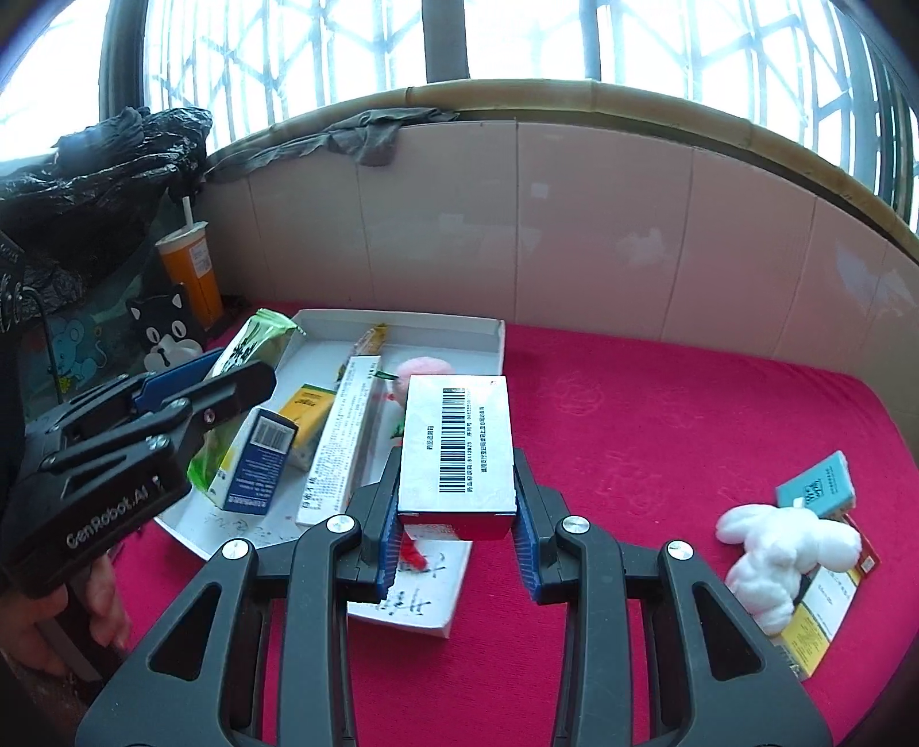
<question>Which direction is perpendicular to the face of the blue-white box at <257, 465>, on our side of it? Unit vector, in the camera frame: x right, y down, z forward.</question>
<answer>x=0.90, y=0.26, z=-0.35</answer>
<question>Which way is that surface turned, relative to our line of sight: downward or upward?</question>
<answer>down</answer>
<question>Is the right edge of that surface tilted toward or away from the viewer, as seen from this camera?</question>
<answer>away</answer>
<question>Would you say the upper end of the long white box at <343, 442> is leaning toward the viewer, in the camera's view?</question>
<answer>no</answer>
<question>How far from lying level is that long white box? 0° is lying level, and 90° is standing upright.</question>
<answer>2 degrees</answer>
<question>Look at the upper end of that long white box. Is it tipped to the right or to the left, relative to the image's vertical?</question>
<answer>right</answer>
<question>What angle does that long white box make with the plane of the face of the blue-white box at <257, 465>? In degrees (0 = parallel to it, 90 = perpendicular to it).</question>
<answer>25 degrees</answer>
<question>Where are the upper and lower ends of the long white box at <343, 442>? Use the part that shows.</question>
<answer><373, 353> and <317, 531></answer>
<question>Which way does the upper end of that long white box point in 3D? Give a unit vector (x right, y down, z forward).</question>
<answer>x=0.01, y=-0.60, z=0.80</answer>
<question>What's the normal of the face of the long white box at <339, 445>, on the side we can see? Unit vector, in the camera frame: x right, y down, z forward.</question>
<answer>x=-0.02, y=-0.78, z=-0.63</answer>
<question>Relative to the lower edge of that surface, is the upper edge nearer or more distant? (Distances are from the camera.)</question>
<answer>more distant</answer>
